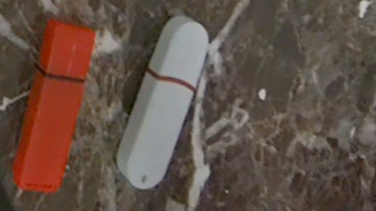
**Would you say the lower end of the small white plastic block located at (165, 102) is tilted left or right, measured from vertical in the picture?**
left

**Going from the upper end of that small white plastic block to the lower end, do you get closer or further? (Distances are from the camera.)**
further

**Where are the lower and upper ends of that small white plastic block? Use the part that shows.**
(136, 188) and (191, 19)

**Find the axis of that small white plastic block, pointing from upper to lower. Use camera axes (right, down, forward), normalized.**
x=-0.38, y=0.90, z=0.20

